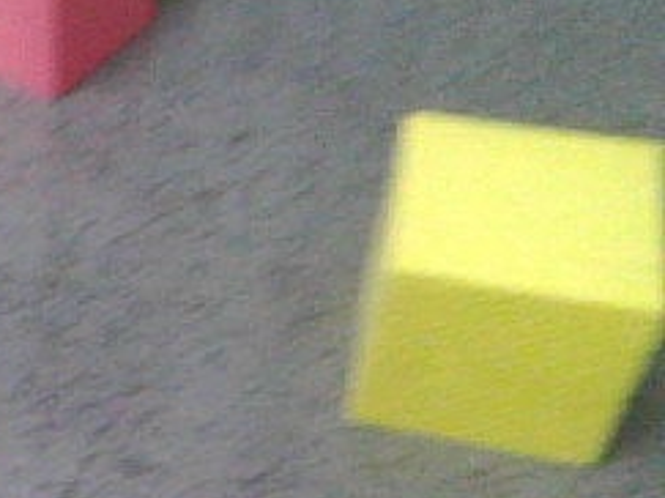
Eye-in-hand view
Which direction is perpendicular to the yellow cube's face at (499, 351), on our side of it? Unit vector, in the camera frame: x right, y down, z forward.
x=-0.14, y=0.68, z=-0.72

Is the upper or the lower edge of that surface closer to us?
Upper

